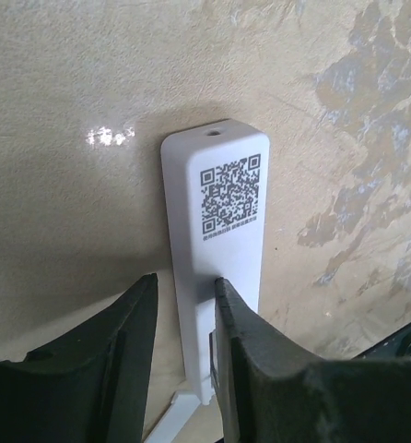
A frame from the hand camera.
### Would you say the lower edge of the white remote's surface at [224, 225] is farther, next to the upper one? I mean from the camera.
Yes.

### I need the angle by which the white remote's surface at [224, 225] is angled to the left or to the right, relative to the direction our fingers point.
33 deg to the right.

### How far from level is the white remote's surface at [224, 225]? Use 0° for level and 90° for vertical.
0 deg.

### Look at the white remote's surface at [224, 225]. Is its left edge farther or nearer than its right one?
Nearer.

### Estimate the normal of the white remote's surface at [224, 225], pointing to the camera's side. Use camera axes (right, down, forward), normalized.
(0.55, 0.47, -0.70)

